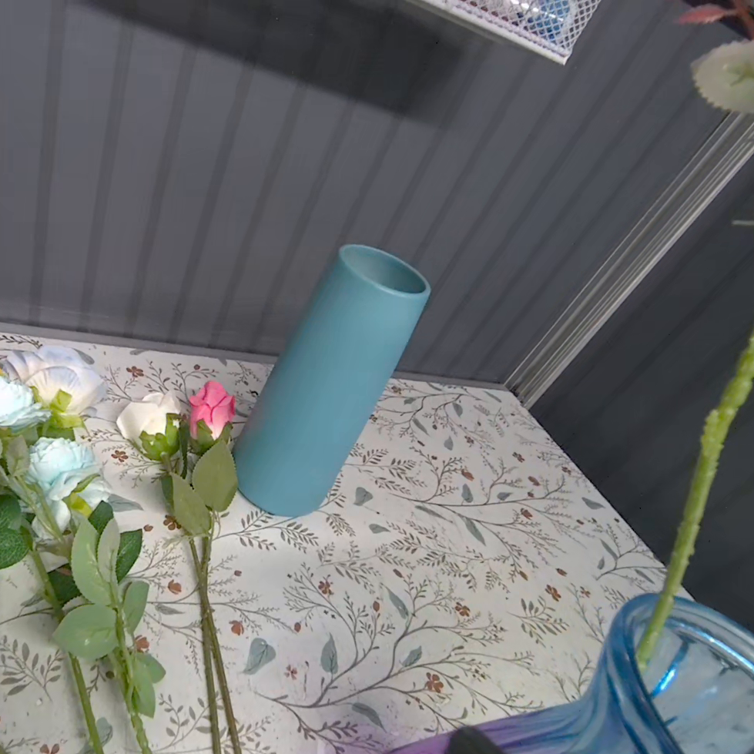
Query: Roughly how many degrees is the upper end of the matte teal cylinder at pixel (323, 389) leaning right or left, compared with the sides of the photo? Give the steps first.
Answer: Ends: upper (389, 254); lower (264, 509)
Result: right by 26 degrees
